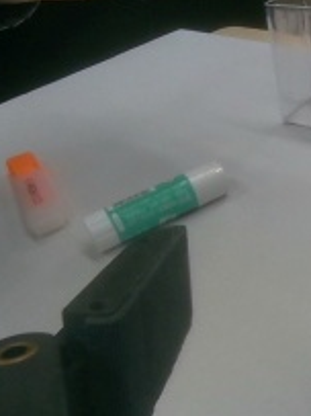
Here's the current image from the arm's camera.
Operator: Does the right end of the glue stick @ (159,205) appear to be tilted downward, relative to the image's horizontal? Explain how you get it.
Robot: Ends: right (225,175); left (89,237)
Result: nope
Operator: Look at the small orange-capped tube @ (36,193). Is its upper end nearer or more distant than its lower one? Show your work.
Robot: Ends: upper (19,153); lower (52,232)
Axis, lower to upper (right, down, forward): (-0.36, -0.52, 0.77)
Result: more distant
